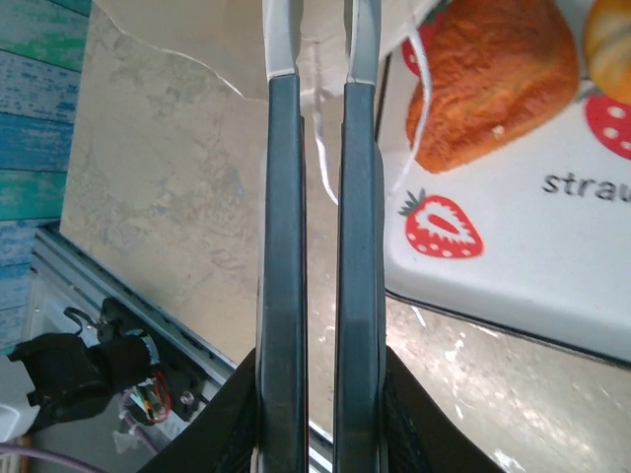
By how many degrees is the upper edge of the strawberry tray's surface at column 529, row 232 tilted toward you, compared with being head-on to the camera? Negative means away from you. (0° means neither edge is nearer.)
3
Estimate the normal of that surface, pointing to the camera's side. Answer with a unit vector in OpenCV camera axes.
x=-0.51, y=0.06, z=-0.86
